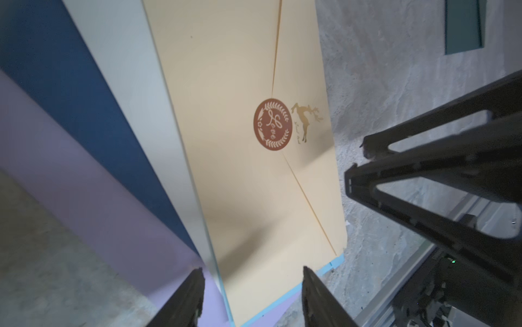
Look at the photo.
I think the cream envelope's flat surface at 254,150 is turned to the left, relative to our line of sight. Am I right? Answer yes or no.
no
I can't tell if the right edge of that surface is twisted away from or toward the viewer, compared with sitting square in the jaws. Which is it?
away
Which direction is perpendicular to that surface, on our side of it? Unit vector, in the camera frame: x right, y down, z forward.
(0.47, 0.09, -0.88)
